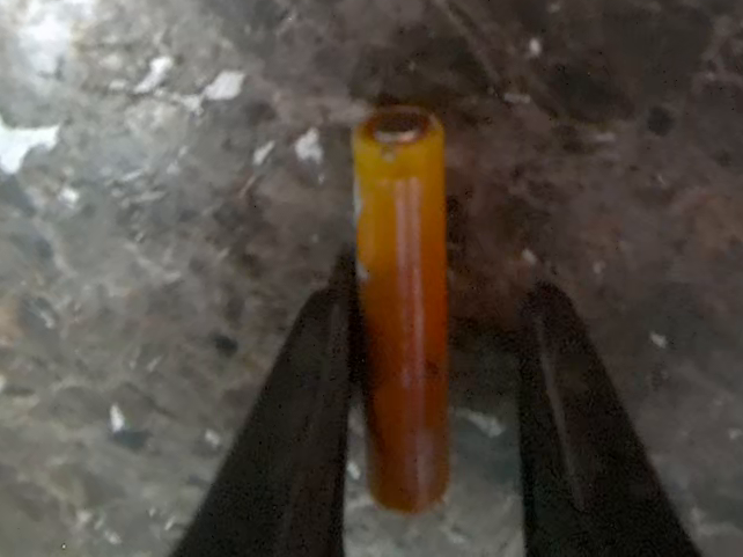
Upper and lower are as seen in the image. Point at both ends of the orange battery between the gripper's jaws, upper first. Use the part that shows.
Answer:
column 400, row 106 and column 411, row 514
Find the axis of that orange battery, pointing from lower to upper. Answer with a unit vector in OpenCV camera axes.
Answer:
x=-0.05, y=-0.83, z=-0.55
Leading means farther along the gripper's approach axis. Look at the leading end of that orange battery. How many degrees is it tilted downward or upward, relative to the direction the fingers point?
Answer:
upward by 72 deg
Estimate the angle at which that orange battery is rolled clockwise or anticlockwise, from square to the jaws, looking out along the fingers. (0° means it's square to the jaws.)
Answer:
anticlockwise by 1 deg
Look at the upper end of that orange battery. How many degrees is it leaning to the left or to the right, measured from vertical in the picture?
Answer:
to the left by 2 deg
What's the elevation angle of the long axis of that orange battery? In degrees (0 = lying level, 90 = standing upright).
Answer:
1 deg
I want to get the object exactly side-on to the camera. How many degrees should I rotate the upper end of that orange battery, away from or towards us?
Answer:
turn it away from us by 36 deg
